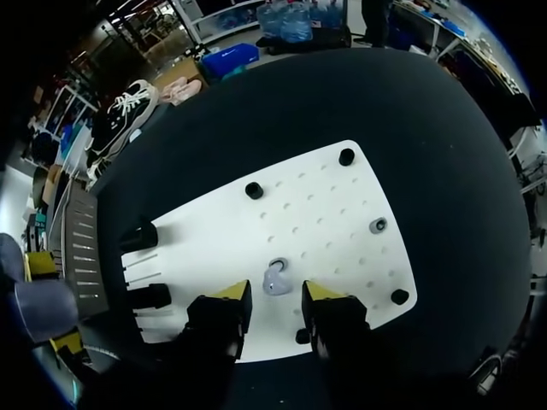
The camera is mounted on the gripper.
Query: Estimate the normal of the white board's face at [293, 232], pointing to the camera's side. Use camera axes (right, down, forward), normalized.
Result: [-0.19, -0.26, -0.95]
